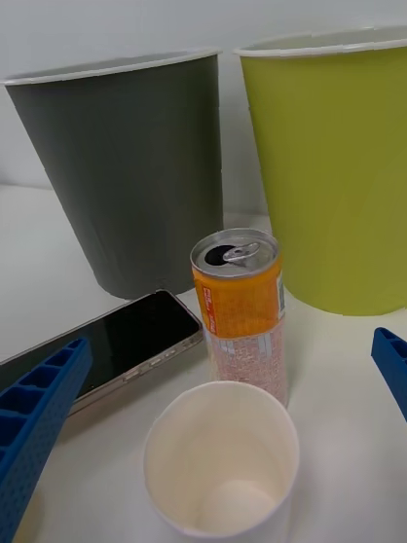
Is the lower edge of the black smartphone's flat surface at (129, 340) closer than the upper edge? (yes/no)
yes
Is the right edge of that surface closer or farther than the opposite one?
closer
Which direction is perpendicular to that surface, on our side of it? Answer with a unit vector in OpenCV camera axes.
[-0.14, -0.82, -0.55]
